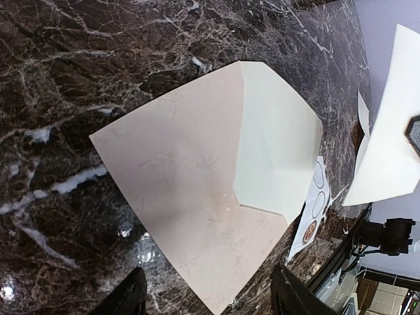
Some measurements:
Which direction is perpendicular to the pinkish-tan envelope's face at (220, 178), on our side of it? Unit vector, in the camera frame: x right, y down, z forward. (0.64, 0.05, -0.76)
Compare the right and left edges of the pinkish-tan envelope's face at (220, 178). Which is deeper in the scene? the right edge
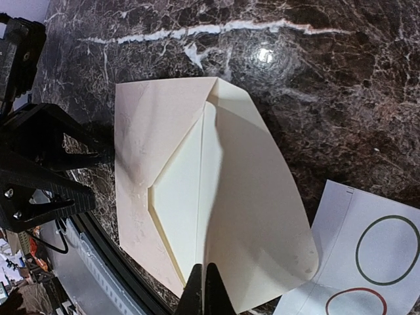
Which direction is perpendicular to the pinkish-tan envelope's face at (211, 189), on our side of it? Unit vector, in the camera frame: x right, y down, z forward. (-0.58, 0.12, -0.80)
